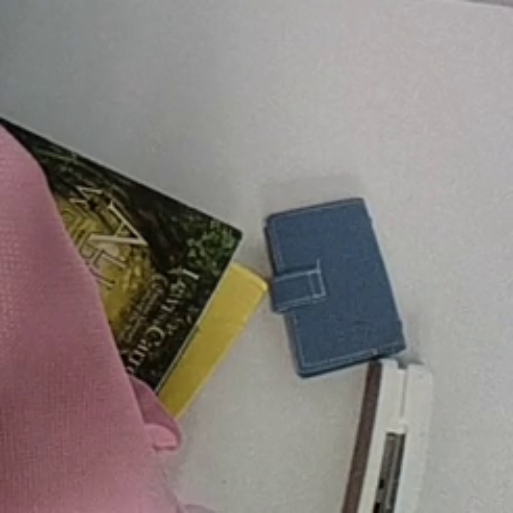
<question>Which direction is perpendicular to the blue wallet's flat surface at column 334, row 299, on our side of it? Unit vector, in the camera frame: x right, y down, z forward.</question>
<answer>[0.12, -0.37, -0.92]</answer>
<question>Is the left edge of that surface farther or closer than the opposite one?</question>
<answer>closer</answer>
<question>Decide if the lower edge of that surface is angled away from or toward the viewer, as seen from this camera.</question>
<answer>toward</answer>
